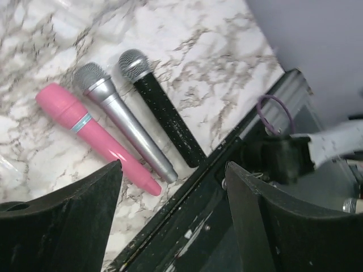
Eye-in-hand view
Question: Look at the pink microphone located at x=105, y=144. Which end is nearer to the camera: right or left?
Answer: left

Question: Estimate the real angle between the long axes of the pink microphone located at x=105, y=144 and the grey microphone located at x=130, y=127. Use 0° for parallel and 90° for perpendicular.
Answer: 7°

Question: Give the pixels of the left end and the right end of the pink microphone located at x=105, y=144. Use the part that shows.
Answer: x=42, y=89 and x=160, y=192

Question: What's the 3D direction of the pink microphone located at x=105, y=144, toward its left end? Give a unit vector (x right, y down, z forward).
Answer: (-0.63, -0.68, -0.37)

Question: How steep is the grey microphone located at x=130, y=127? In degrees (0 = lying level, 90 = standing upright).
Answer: 5°

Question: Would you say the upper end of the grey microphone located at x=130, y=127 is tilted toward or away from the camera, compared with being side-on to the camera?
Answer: toward

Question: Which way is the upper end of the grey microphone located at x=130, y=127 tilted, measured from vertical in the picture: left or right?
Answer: left

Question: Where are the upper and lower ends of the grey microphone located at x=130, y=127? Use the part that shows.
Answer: x=81, y=66 and x=174, y=181

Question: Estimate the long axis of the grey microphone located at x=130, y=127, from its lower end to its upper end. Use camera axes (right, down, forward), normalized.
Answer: (-0.55, -0.77, -0.33)

